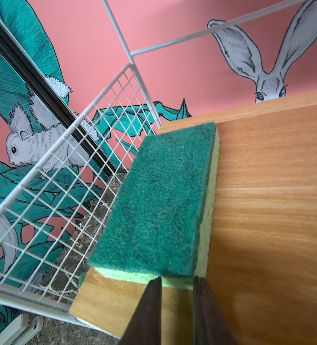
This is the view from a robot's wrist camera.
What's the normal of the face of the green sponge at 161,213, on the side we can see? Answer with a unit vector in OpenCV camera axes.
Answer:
(-0.42, -0.66, -0.63)
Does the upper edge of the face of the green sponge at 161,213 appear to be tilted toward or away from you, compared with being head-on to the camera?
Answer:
away
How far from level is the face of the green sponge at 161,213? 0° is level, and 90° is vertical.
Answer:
4°
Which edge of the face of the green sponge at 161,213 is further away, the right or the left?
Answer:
left
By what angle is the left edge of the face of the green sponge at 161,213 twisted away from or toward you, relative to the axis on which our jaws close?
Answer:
21° away
